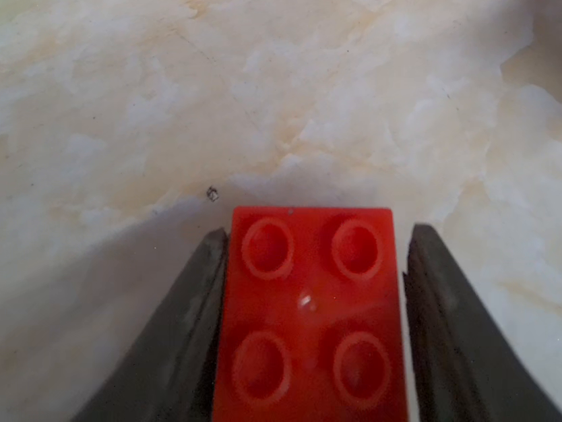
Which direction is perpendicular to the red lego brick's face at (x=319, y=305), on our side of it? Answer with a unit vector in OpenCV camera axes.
[-0.03, -0.25, -0.97]
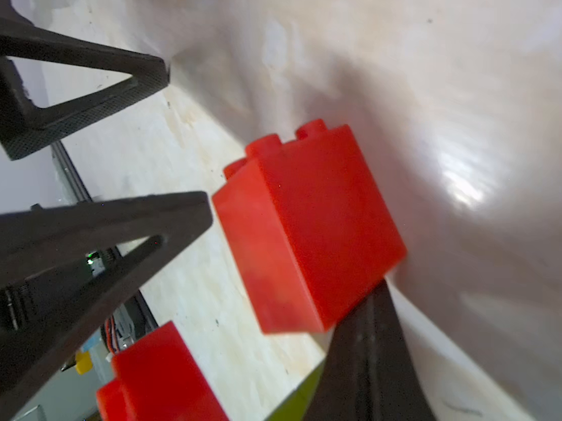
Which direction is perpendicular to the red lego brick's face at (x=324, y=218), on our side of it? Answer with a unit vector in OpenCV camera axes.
[0.36, -0.19, -0.91]
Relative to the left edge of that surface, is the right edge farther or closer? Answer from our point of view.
Farther
